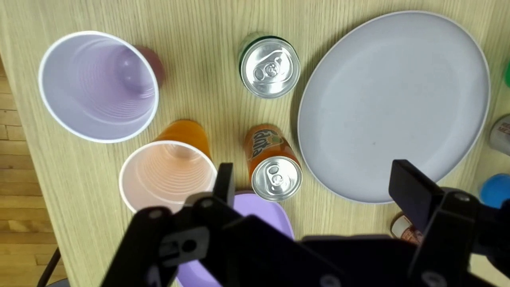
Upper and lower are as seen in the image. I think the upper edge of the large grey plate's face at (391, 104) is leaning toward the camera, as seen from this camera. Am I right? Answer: yes
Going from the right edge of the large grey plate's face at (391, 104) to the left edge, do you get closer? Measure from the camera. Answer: yes
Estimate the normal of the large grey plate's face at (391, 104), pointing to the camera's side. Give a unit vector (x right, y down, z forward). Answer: [0.08, 0.35, -0.93]
